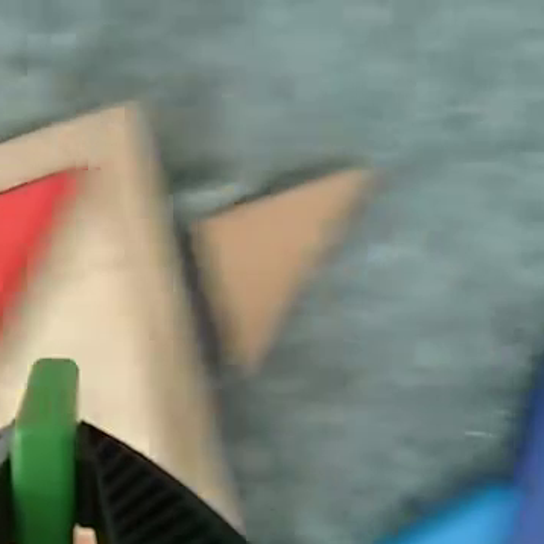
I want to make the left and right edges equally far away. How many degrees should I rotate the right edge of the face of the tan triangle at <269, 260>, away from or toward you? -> turn it 4 deg toward me
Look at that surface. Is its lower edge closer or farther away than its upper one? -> closer
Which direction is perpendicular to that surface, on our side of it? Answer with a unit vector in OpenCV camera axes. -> (0.07, -0.13, -0.99)
